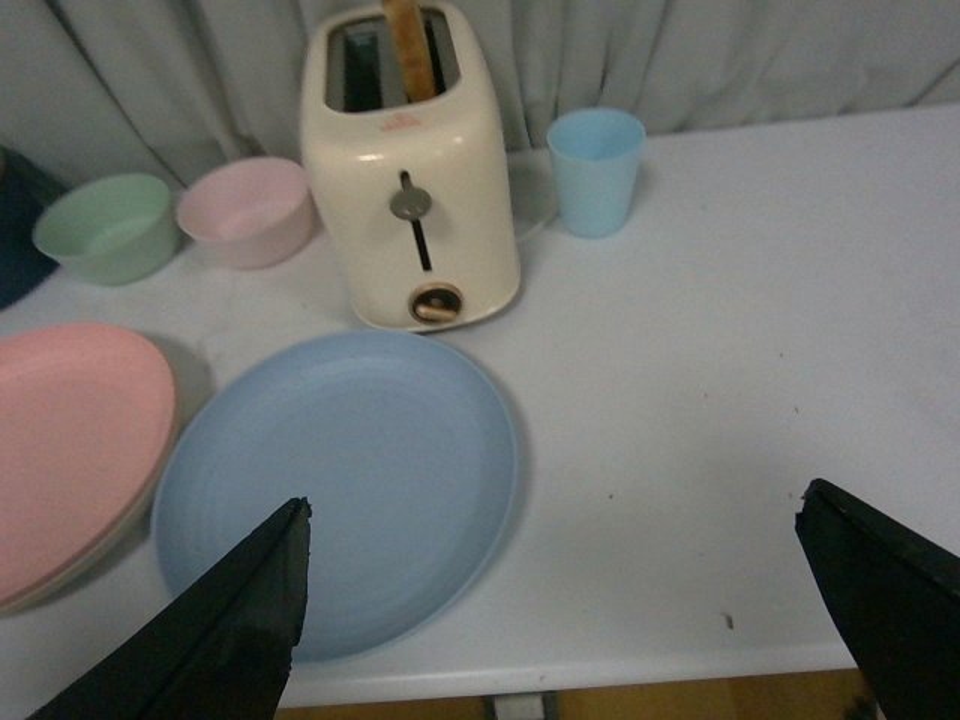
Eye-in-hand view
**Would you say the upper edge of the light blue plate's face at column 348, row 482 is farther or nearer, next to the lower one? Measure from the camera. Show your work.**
Normal (right, down, forward): (-0.11, -0.63, -0.77)
Result: Farther.

